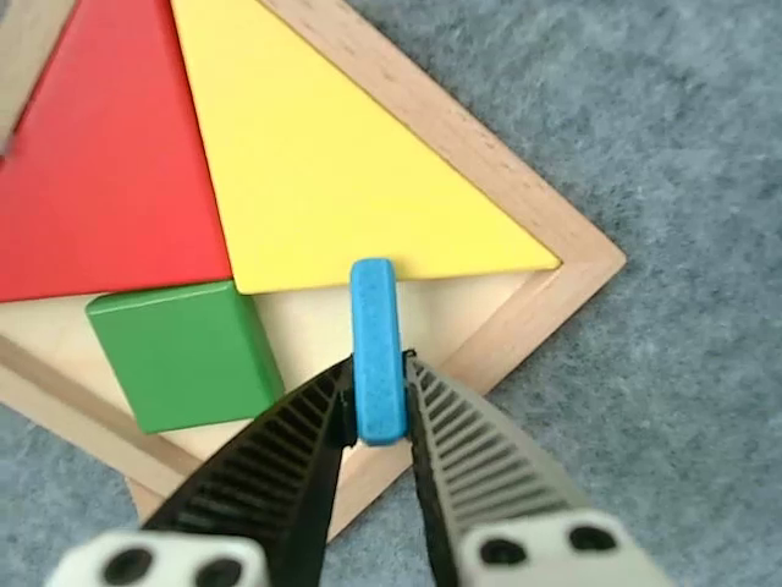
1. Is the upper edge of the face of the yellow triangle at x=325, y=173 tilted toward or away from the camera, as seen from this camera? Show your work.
Normal (right, down, forward): [-0.02, 0.37, -0.93]
Result: Toward.
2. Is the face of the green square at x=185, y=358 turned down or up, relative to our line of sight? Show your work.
Normal (right, down, forward): [-0.05, 0.41, -0.91]
Result: Down.
